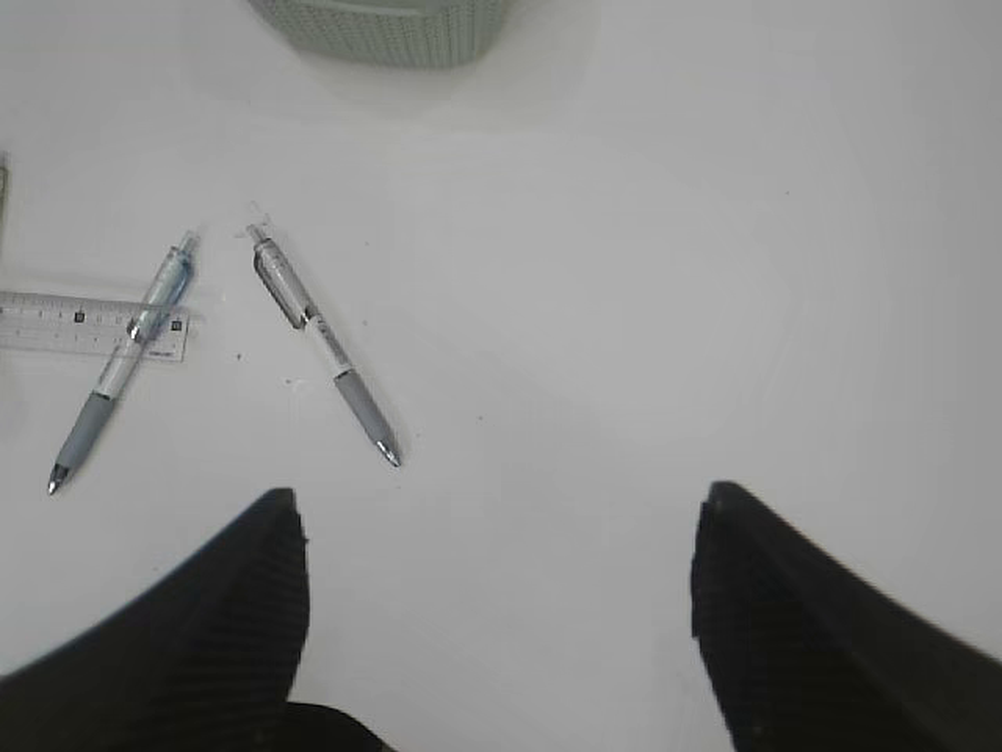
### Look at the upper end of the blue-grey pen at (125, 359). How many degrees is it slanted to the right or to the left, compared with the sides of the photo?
29 deg right

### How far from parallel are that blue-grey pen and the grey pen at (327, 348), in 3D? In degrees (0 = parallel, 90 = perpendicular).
60 deg

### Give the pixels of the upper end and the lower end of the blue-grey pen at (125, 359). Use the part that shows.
(196, 234) and (49, 494)

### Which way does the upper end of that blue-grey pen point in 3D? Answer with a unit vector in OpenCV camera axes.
[0.43, -0.90, 0.10]

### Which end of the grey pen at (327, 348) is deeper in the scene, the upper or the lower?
upper

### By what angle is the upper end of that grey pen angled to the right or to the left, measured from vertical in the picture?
33 deg left

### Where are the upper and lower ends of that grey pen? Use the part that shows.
(247, 226) and (402, 464)

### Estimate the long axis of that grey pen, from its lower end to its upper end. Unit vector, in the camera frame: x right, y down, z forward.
[-0.56, -0.82, 0.09]

